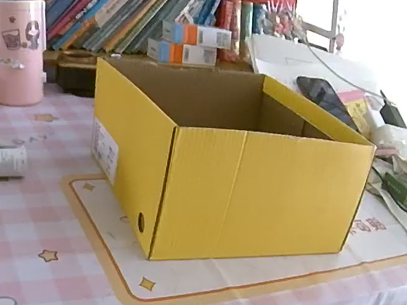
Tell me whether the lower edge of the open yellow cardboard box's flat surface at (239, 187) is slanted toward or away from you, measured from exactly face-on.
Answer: away from me
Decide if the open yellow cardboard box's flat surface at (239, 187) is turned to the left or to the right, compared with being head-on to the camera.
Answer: to the right
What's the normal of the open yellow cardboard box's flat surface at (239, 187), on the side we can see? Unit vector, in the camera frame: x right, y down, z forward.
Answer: x=0.44, y=0.43, z=-0.79
